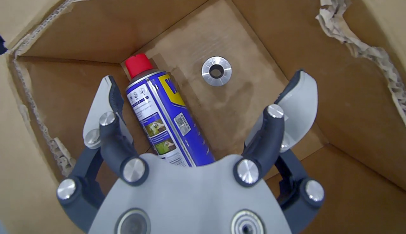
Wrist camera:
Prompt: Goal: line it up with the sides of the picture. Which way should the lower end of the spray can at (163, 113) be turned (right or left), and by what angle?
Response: Turn it 29 degrees left.

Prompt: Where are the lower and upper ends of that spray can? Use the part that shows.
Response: (198, 175) and (132, 56)

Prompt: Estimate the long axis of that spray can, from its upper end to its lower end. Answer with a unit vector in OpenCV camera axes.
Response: [0.51, 0.84, 0.15]

